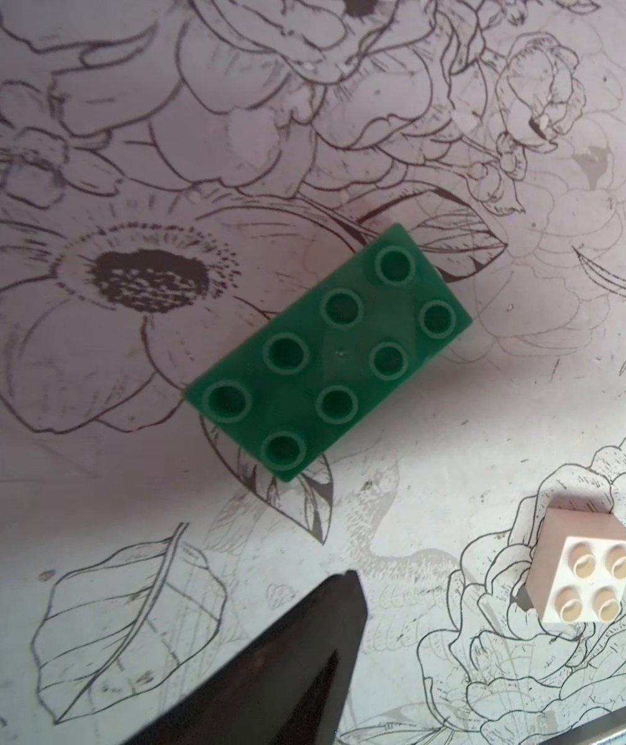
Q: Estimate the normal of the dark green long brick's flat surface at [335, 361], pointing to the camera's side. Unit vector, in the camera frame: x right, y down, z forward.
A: x=-0.09, y=0.18, z=-0.98
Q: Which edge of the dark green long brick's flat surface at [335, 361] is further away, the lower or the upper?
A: Lower.
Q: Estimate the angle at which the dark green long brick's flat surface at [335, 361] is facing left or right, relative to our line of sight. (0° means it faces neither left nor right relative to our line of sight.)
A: Left by 3°.
